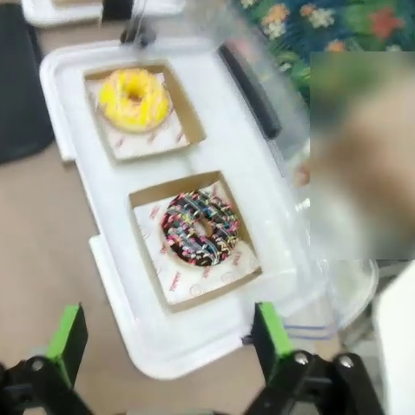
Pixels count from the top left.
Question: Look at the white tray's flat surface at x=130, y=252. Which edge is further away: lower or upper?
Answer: Upper

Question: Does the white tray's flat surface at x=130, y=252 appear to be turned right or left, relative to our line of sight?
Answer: Right

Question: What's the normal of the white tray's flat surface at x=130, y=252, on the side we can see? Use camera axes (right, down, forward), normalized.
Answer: (0.39, -0.30, -0.87)

